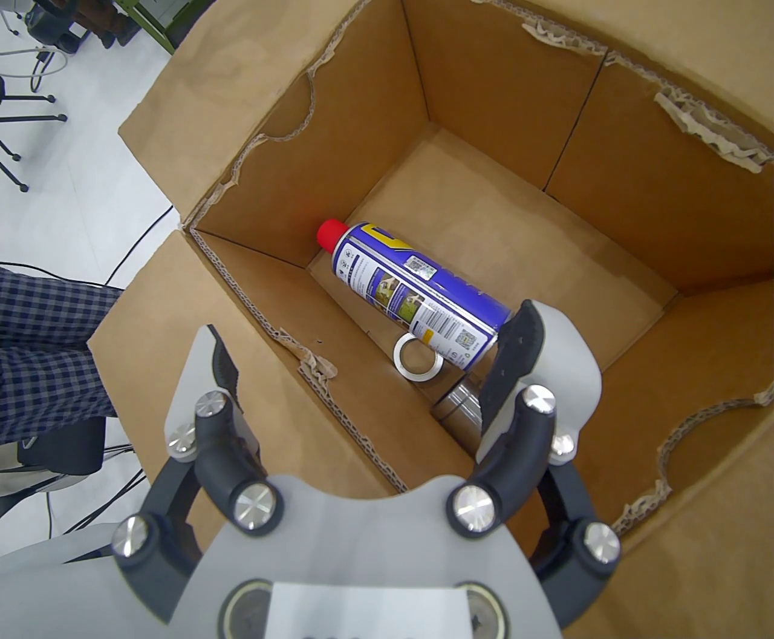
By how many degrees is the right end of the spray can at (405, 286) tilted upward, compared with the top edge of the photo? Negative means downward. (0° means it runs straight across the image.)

-36

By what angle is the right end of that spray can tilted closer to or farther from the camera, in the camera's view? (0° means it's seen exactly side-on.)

18° closer to the camera

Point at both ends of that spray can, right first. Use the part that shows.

(490, 349) and (321, 225)

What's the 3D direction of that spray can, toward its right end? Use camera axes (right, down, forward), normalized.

x=0.76, y=0.60, z=-0.26

